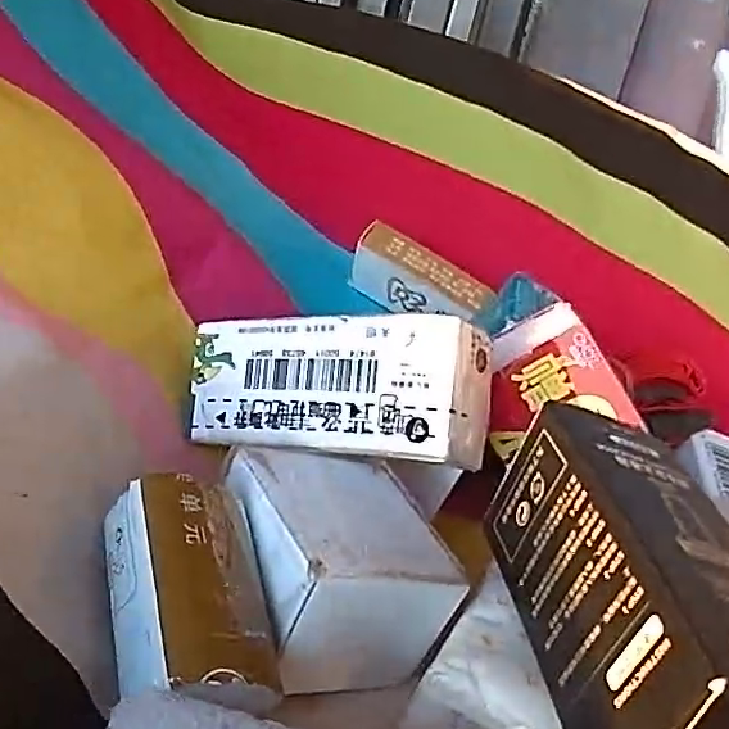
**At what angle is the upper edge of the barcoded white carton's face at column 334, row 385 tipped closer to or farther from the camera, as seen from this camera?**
farther by 15 deg

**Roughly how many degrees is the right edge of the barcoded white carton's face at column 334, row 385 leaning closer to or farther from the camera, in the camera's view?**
closer by 28 deg

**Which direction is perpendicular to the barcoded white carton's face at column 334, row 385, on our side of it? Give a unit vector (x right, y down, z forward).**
[-0.43, -0.25, -0.87]

